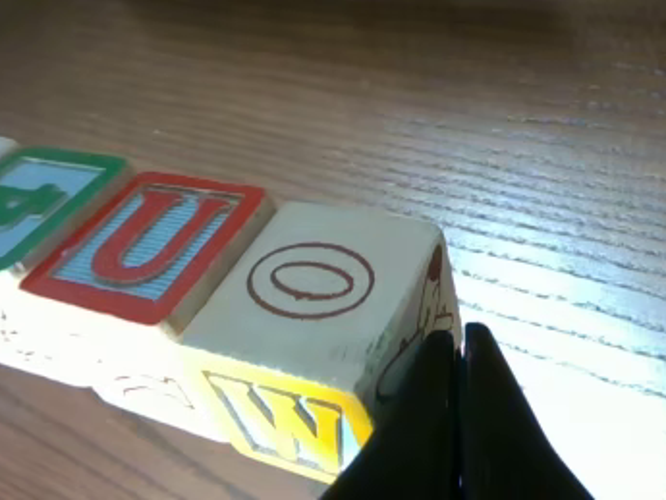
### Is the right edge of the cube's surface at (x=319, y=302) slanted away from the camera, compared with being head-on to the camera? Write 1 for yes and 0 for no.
0

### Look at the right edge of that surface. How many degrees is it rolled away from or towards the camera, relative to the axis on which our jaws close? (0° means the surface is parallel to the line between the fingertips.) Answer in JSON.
{"direction": "towards", "degrees": 5}

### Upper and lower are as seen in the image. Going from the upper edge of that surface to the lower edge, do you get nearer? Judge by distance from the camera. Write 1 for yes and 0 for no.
1

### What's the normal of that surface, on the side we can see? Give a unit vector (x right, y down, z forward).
(-0.19, -0.72, -0.67)

